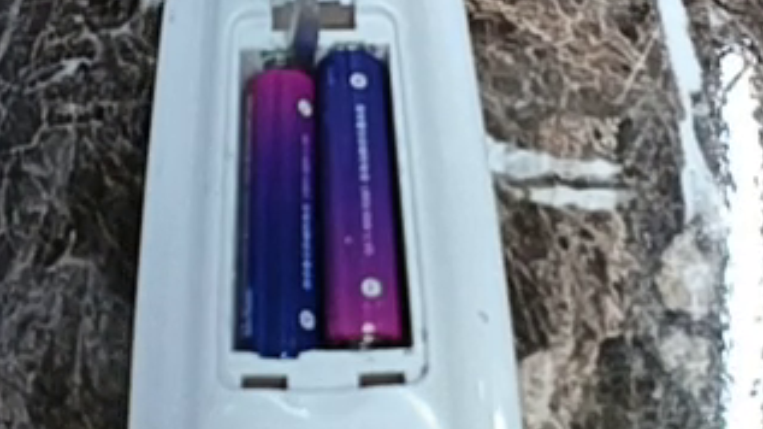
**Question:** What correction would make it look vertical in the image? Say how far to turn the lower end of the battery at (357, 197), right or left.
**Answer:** Turn it left by 3 degrees.

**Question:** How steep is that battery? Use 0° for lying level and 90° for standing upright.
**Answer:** 10 degrees.

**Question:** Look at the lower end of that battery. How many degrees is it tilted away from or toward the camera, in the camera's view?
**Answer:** Toward the camera by 26 degrees.

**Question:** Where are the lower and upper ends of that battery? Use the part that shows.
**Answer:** (366, 347) and (348, 47)

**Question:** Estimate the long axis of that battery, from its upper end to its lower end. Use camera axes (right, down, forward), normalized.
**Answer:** (0.07, 0.91, -0.41)

